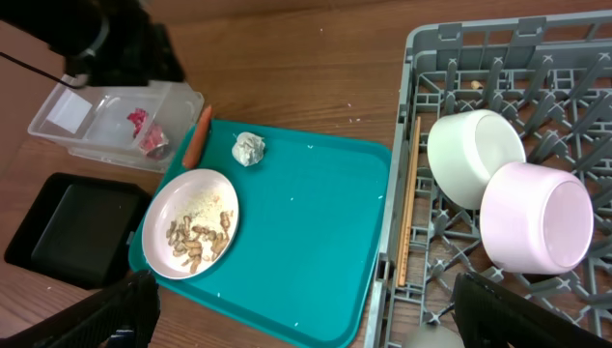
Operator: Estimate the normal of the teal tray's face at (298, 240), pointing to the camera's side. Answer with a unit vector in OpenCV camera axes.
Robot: x=-0.31, y=-0.41, z=-0.86
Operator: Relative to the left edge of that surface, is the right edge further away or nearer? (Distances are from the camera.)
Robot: Nearer.
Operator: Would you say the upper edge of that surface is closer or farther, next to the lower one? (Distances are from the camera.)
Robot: Farther.
